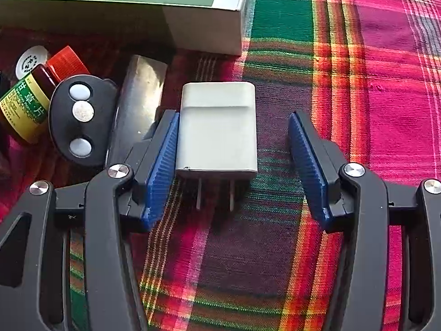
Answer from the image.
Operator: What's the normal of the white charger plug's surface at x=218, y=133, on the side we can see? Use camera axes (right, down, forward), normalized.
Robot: x=-0.10, y=-0.20, z=-0.97
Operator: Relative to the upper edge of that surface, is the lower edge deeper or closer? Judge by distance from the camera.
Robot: Closer.
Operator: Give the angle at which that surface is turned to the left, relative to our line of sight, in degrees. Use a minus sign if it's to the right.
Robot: 7
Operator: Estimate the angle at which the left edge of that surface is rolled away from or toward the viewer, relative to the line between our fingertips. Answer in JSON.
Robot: {"direction": "away", "degrees": 4}
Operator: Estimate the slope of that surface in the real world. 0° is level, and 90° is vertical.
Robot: 2°.
